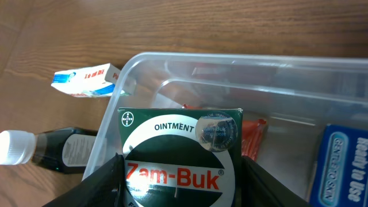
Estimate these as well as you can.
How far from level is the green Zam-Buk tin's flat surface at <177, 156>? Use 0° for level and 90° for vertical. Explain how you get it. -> Normal (right, down, forward): x=-0.19, y=-0.08, z=-0.98
Up: x=-0.47, y=-0.26, z=-0.84
Result: 21°
